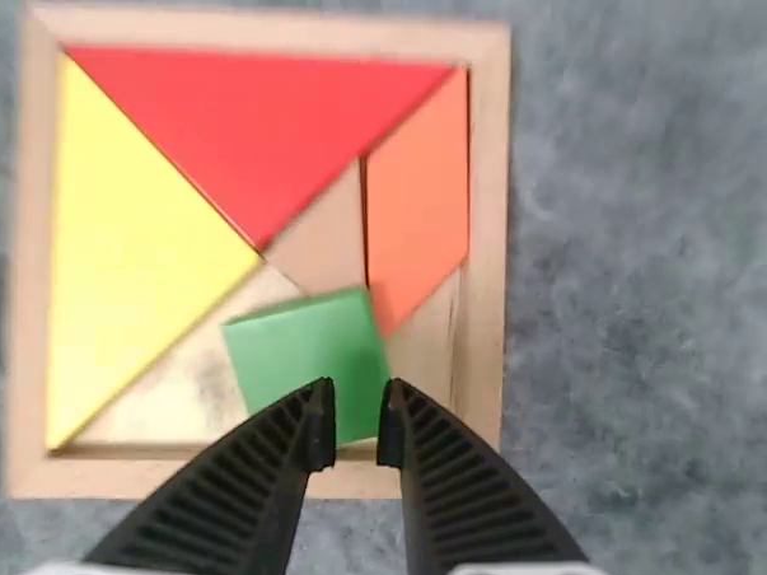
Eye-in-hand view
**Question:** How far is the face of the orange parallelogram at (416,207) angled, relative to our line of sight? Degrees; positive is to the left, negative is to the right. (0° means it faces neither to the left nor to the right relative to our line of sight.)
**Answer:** -5

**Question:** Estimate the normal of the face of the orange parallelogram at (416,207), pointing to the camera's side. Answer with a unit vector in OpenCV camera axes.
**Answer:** (0.03, -0.02, -1.00)

